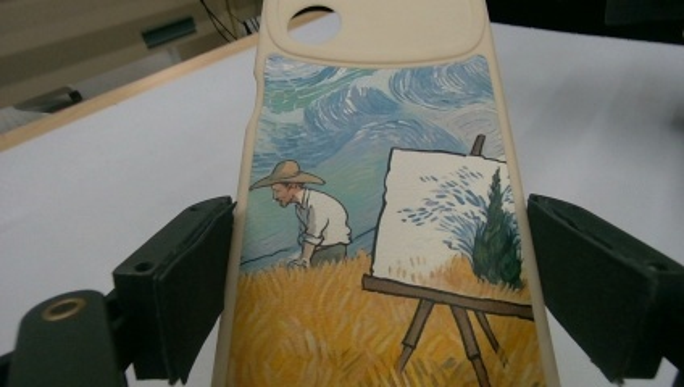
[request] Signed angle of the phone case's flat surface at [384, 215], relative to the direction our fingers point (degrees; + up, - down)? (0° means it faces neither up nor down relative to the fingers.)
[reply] 38
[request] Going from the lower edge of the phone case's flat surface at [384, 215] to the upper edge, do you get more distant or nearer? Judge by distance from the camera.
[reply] more distant
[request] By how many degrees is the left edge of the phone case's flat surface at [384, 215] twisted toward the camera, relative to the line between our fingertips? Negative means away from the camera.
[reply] -2
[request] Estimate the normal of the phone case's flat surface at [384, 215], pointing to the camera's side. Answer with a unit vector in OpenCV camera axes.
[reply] [-0.03, -0.36, -0.93]
